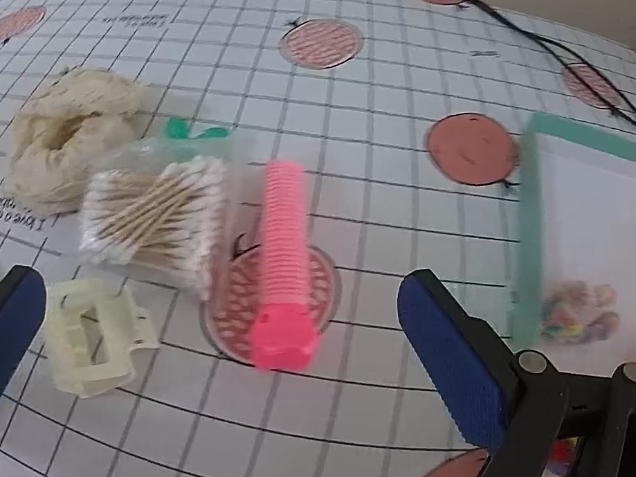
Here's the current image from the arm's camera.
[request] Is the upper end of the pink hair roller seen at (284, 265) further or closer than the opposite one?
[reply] Further.
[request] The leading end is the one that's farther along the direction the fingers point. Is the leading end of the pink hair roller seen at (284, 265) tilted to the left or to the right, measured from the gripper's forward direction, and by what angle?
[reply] To the right by 6°.
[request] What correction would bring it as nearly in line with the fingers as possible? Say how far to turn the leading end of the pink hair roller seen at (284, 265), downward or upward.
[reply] Turn it downward by 30°.
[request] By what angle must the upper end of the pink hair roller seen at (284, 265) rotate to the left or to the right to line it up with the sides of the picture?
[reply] 0°.
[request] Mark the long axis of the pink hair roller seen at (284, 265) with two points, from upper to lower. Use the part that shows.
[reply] (283, 160) and (282, 369)
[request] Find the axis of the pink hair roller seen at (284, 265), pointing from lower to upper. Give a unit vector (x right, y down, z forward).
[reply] [-0.05, -0.84, 0.53]
